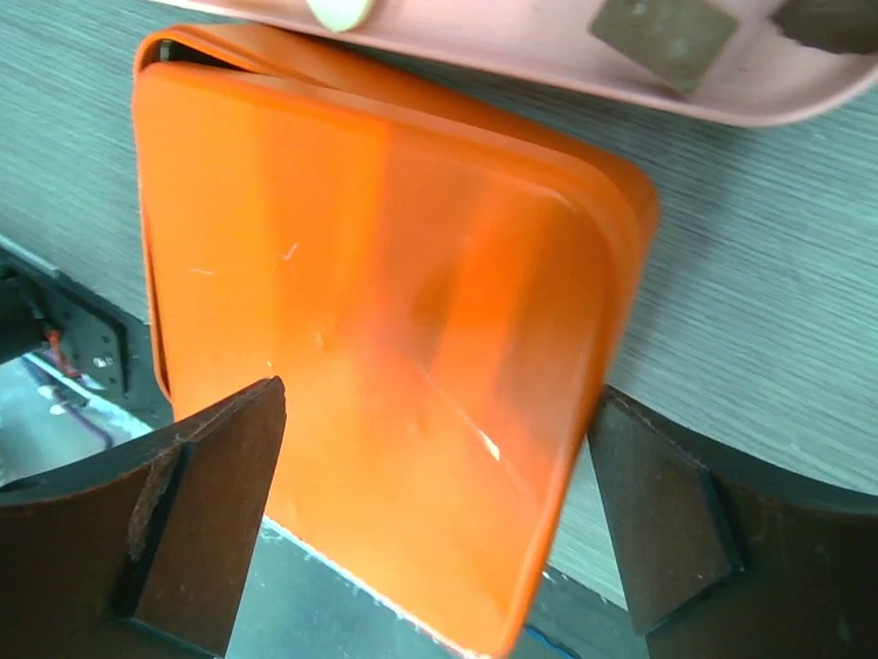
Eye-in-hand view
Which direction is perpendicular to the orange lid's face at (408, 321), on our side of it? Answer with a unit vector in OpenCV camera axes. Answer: [-0.51, 0.35, -0.78]
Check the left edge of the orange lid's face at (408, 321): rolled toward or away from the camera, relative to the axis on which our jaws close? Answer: Away
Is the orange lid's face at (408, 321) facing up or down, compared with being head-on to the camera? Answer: Down
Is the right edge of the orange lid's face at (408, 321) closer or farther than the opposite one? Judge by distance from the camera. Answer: Closer
